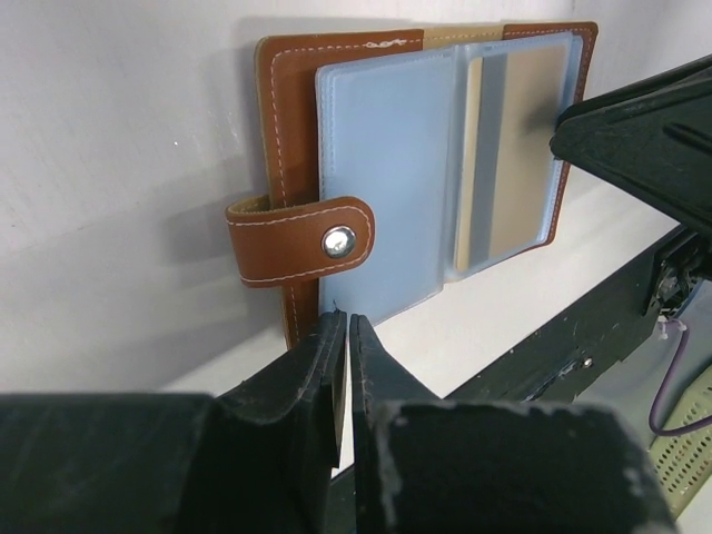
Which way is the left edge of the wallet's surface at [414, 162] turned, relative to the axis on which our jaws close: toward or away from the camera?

toward the camera

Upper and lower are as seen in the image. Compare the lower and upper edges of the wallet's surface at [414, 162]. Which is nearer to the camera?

the upper edge

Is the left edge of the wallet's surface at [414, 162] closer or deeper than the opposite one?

closer

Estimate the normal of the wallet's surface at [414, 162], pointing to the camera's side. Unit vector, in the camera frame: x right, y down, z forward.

(0.63, 0.39, -0.67)

